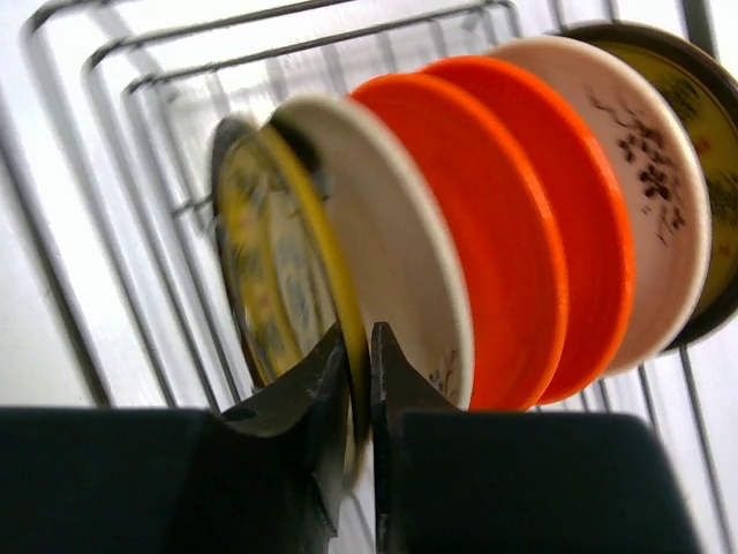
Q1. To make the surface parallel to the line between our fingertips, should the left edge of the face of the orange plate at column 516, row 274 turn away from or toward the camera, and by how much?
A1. turn it toward the camera by 48°

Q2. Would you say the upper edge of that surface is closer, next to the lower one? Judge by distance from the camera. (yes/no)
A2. yes

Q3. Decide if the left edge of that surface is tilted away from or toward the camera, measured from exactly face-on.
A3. away

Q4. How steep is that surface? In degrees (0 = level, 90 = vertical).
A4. 64°

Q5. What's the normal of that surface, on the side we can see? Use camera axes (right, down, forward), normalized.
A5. [-0.77, 0.24, -0.60]

